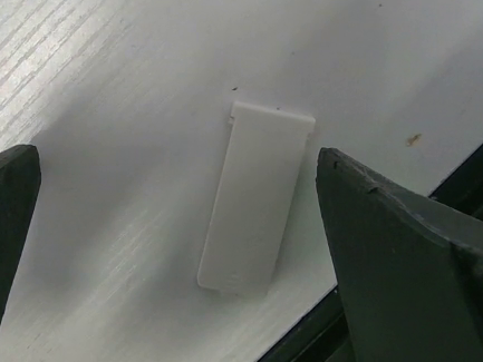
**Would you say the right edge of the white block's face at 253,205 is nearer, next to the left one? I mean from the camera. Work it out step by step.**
Normal (right, down, forward): (0.13, 0.27, -0.95)
Result: no

